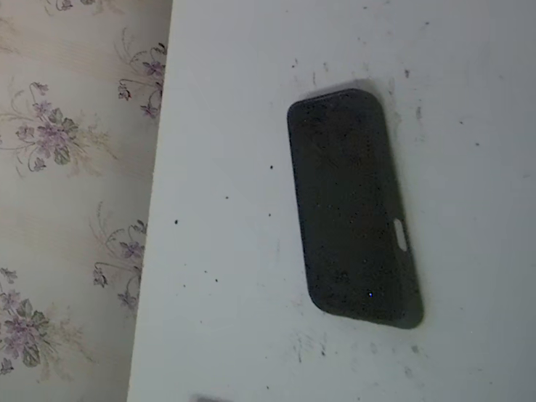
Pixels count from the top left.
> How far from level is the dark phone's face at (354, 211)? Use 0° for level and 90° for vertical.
3 degrees
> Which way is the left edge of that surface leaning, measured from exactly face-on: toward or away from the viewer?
Away
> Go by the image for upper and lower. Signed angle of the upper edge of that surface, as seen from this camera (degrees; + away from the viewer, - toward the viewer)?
10
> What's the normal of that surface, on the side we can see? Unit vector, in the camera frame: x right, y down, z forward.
x=-0.74, y=-0.13, z=-0.66
